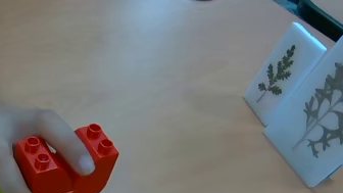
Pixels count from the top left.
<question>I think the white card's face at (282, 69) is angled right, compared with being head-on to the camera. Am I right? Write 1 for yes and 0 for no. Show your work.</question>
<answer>Normal (right, down, forward): x=-0.78, y=-0.10, z=-0.62
Result: 0</answer>
